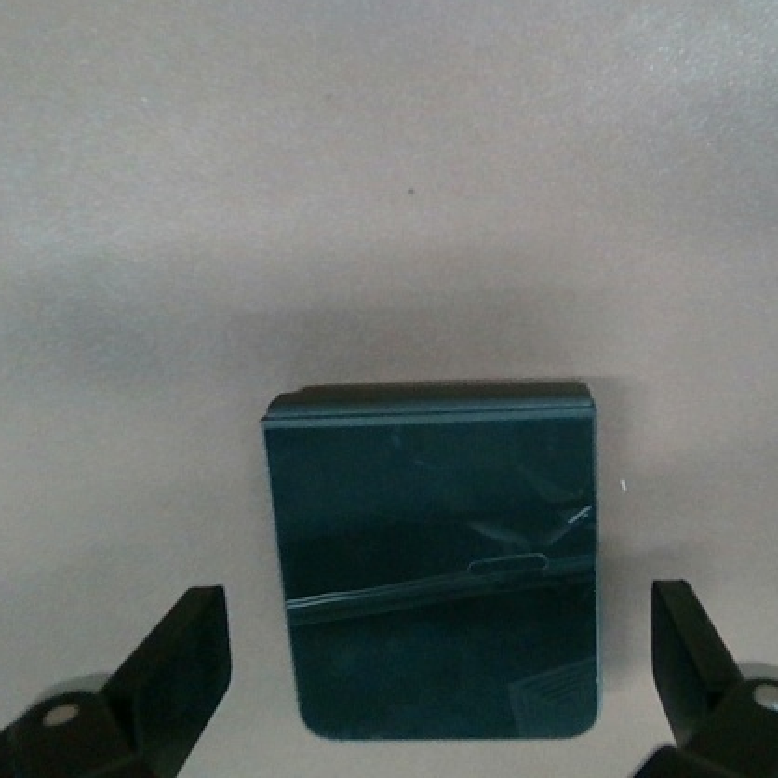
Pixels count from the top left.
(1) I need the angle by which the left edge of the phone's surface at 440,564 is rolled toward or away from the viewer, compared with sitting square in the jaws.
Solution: 2° away
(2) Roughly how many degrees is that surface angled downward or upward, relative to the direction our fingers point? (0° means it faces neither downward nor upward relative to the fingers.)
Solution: 7° down
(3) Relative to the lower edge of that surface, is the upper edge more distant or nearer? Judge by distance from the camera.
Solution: Nearer
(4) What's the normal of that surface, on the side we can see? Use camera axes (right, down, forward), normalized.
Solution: (-0.16, 0.31, -0.94)
